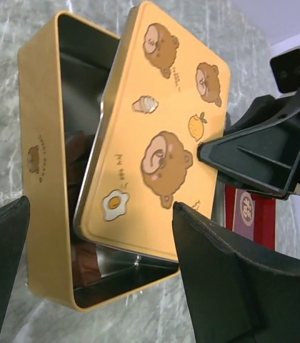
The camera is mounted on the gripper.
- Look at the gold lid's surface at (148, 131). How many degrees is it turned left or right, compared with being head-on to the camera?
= 42 deg right
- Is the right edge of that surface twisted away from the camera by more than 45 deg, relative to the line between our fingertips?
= no
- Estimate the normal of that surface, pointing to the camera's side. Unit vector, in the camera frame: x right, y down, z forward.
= x=0.66, y=-0.05, z=-0.75
